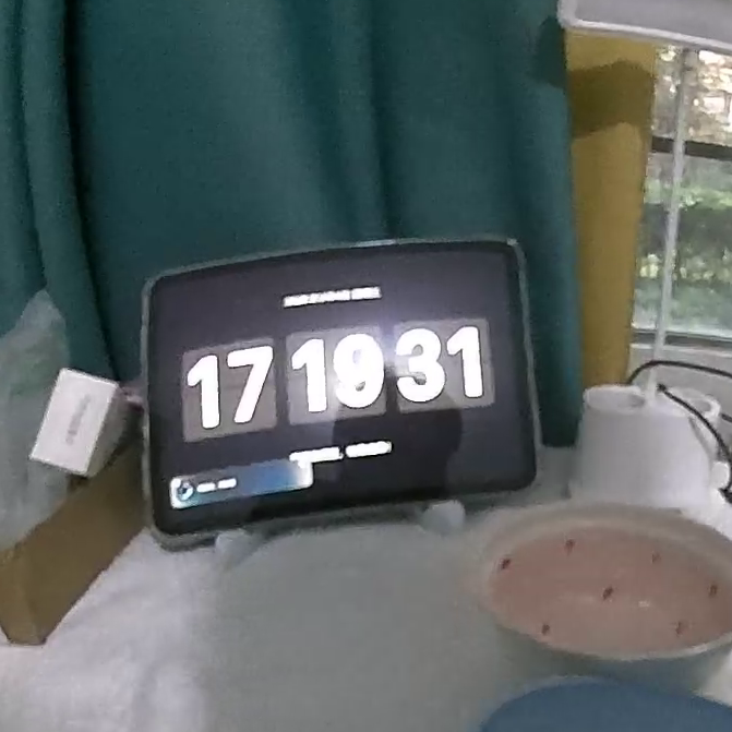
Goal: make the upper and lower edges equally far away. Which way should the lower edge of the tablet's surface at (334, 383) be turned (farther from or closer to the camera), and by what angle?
turn it farther from the camera by 14°

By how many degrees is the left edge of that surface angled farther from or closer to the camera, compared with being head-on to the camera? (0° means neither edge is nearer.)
farther by 2°

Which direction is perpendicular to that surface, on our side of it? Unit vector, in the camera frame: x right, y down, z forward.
(0.01, -0.27, -0.96)

